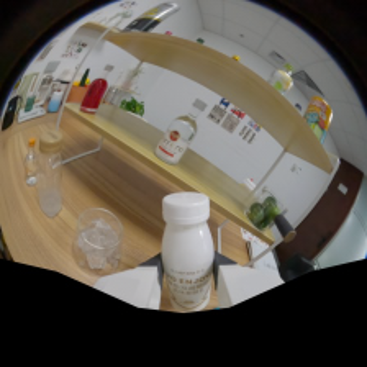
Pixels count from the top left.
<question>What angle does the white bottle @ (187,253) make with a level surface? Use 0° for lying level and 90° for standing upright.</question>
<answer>49°</answer>
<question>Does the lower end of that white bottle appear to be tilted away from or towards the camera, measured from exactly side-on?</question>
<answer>away from the camera</answer>
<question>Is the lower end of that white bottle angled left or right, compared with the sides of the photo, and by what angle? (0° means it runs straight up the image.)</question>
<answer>right by 2°</answer>
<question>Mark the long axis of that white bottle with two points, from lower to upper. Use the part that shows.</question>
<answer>(189,310) and (184,192)</answer>
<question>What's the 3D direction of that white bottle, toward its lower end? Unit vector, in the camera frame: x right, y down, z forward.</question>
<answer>(0.05, 0.99, 0.09)</answer>
